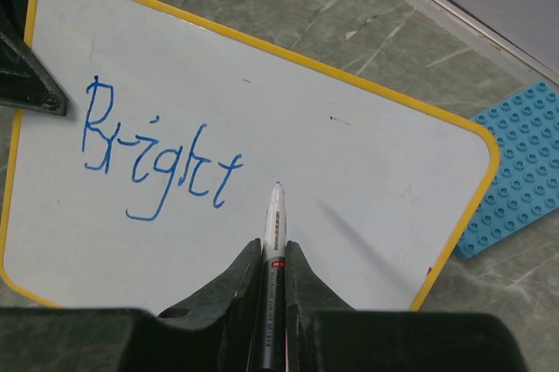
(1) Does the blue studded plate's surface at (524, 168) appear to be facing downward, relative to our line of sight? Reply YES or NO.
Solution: NO
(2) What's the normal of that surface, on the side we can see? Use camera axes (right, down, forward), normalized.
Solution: [-0.14, -0.36, -0.92]
